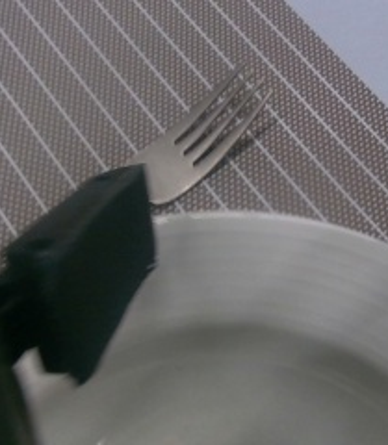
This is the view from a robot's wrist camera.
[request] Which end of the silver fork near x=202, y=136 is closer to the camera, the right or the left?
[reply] Left.
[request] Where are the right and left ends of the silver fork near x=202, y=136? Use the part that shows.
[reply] x=260, y=79 and x=143, y=194
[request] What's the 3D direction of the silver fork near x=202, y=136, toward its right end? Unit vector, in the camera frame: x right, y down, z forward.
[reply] x=0.68, y=-0.73, z=0.07
